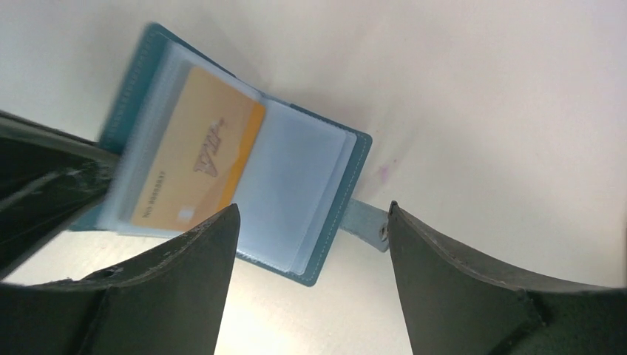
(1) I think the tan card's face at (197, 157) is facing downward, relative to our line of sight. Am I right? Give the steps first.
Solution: Normal (right, down, forward): (0.83, 0.29, -0.47)
Result: yep
